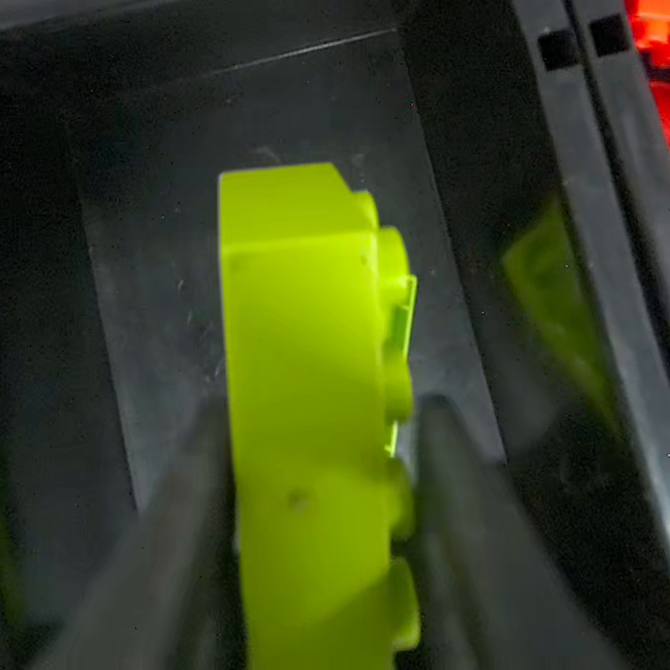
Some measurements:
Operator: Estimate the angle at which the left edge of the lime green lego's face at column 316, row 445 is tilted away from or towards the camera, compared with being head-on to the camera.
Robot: 4 degrees towards.
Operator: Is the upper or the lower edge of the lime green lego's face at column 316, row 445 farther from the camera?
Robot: Lower.
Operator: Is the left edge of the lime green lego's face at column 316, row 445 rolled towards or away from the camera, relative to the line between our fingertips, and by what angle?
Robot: 3 degrees towards.
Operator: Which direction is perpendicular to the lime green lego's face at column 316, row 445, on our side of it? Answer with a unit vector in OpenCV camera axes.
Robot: (0.08, 0.41, -0.91)
